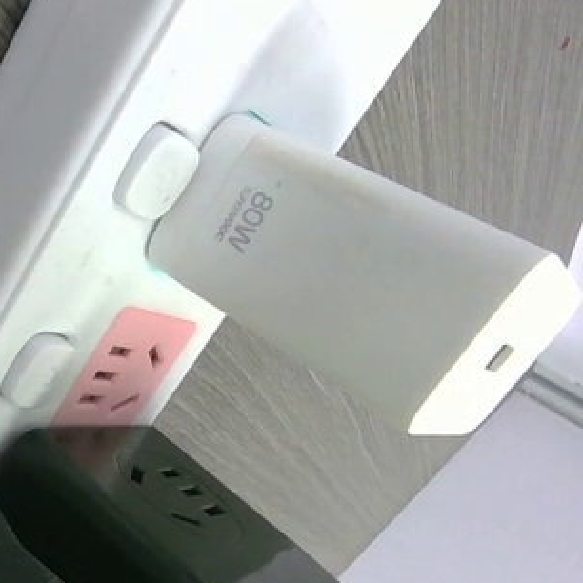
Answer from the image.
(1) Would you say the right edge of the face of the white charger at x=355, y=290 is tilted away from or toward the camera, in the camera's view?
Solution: toward
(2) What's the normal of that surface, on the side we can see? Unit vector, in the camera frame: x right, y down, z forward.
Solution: (-0.32, -0.04, -0.95)
